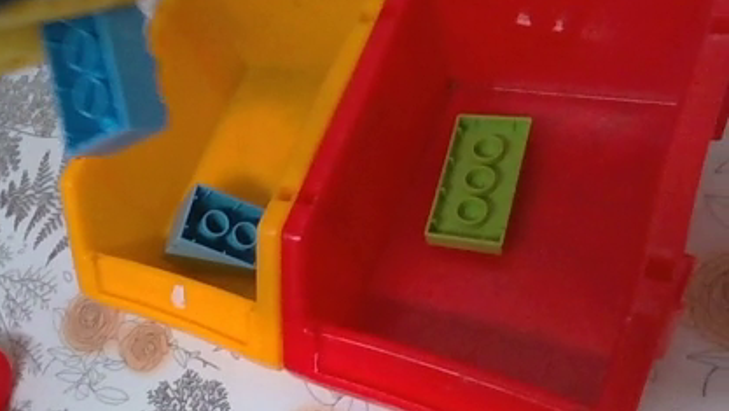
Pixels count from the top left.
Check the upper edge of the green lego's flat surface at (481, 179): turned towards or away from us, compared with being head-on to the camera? away
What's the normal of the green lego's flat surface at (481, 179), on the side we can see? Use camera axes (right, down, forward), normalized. x=-0.22, y=-0.47, z=-0.86
